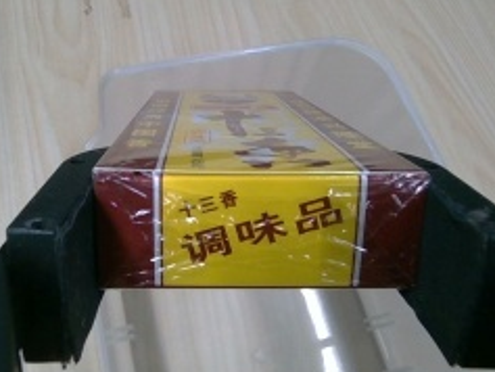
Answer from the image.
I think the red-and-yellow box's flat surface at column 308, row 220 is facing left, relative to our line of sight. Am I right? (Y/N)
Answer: N
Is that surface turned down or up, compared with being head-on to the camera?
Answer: down
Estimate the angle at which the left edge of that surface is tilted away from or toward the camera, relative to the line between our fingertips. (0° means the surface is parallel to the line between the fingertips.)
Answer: toward by 3 deg
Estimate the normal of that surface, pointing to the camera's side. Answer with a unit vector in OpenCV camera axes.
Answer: (0.16, 0.33, -0.93)
